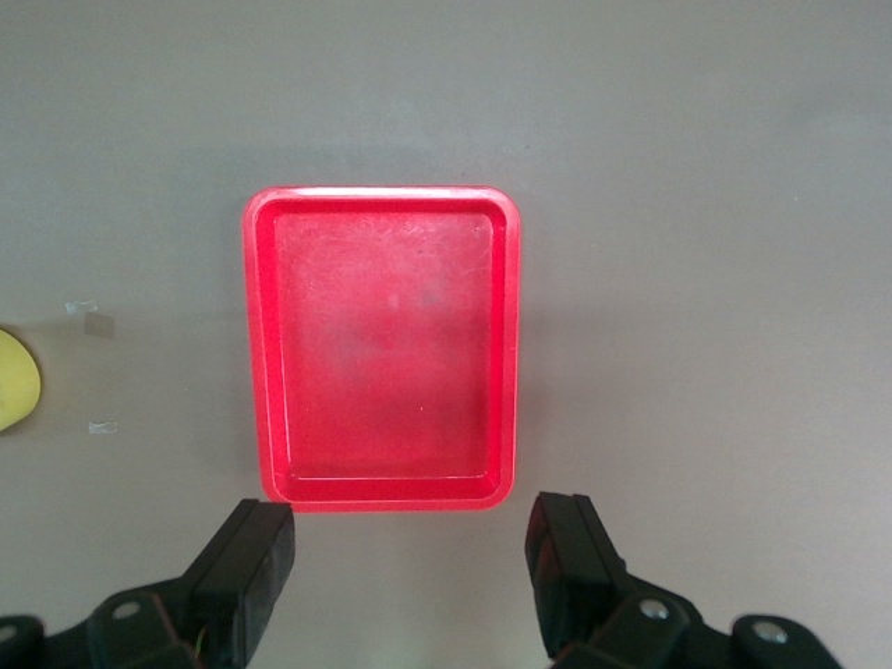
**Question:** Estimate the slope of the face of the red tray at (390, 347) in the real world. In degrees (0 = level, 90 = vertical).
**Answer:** 0 deg

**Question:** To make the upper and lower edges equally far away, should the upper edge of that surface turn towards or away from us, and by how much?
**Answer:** Turn it away from us by 13 deg

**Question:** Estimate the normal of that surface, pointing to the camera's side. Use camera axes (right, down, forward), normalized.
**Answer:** x=0.02, y=0.20, z=-0.98

